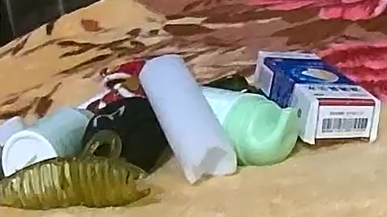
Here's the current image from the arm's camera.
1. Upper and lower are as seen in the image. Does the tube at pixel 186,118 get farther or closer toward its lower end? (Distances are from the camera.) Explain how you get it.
Ends: lower 217,182; upper 156,55
Axis, upper to lower (right, down, forward): (0.30, 0.58, -0.76)
Result: Closer.
